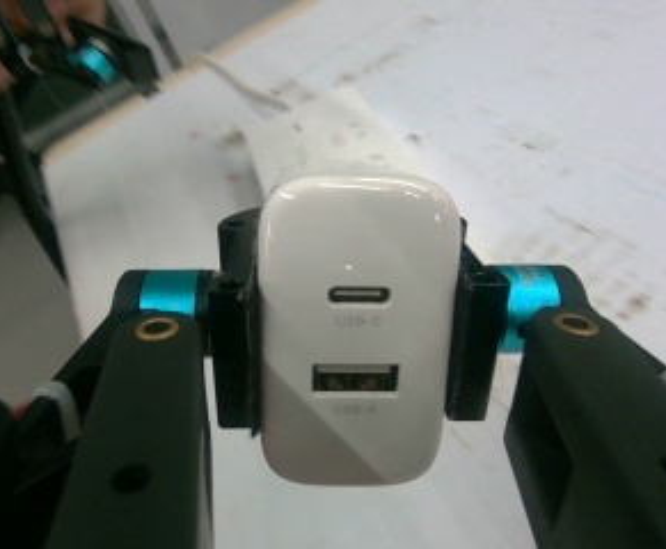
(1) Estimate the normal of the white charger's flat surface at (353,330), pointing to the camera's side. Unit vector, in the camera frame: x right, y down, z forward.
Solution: [0.04, 0.19, -0.98]
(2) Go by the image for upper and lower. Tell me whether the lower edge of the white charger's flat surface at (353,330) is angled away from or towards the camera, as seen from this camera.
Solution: Away
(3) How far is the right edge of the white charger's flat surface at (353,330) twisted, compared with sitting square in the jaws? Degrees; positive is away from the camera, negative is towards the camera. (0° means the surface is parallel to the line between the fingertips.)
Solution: -2
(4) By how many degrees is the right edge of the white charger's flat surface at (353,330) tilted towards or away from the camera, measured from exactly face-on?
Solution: 5 degrees away
